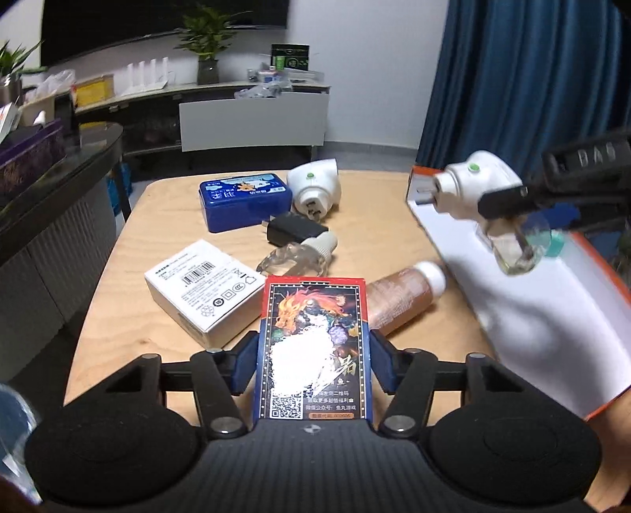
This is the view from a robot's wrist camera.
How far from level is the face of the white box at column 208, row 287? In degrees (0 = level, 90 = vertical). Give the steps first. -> Normal (right, down, forward): (0.11, -0.78, -0.61)
Up: (0.09, -0.79, -0.61)
Result: 1 degree.
